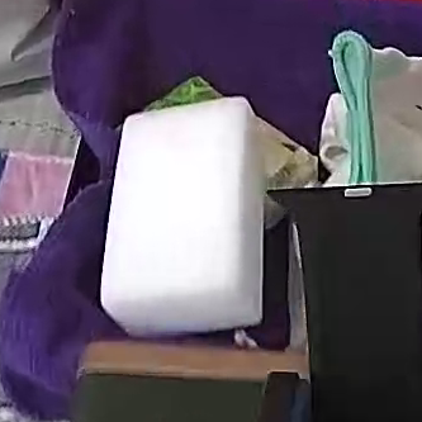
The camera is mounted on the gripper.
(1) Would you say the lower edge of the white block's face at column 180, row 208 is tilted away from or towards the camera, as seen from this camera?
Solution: Towards the camera.
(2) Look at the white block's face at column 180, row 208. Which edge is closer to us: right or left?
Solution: The right edge.
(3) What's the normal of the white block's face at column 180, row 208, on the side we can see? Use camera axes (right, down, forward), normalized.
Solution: (-0.28, -0.50, -0.82)
